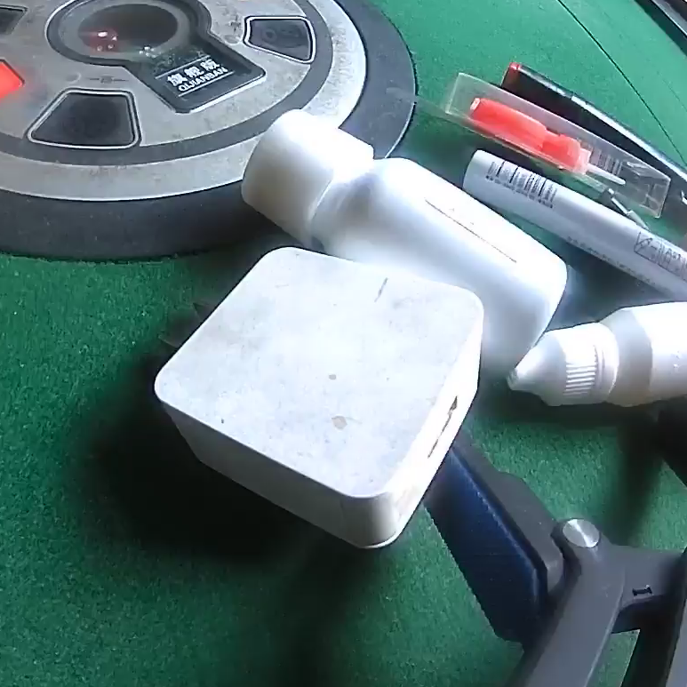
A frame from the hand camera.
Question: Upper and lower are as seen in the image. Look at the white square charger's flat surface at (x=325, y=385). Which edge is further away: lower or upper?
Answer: The upper edge.

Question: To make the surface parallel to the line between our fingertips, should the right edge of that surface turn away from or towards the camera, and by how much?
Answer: Turn it 13° away from the camera.

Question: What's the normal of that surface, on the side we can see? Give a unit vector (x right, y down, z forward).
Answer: (0.01, -0.58, -0.82)

